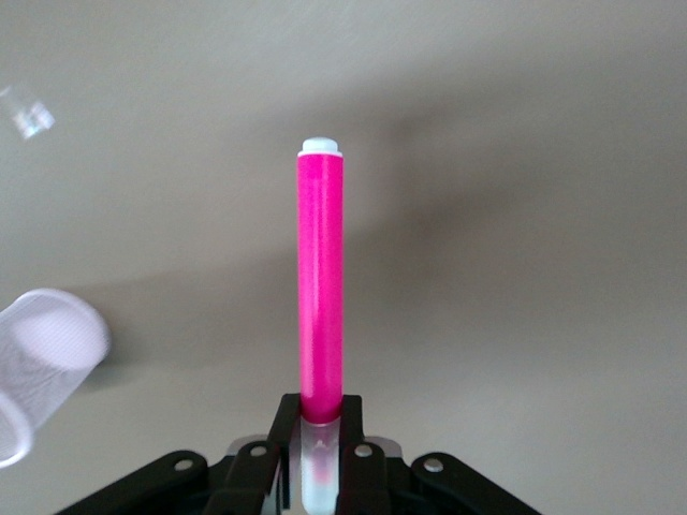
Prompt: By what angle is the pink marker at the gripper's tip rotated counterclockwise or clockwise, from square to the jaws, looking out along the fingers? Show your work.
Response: Ends: lower (320, 423); upper (321, 137)
Axis, upper to lower (right, down, forward): x=-0.01, y=0.99, z=0.14
Fingers: x=0.01, y=-0.08, z=1.00
Result: 2 degrees clockwise

